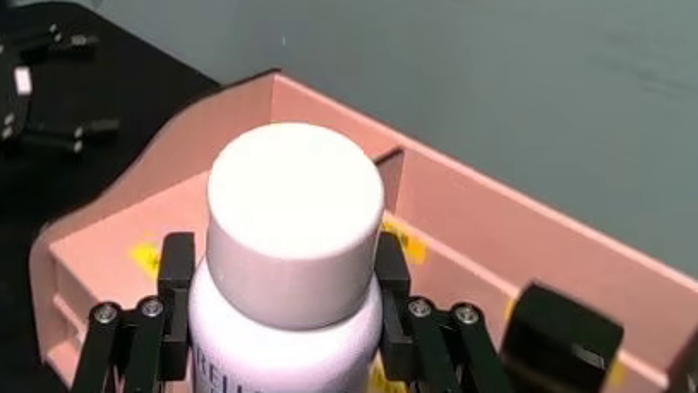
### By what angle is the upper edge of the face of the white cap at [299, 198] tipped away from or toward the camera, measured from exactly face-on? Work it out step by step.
Normal (right, down, forward): [0.07, -0.69, -0.72]
Result: away by 43°

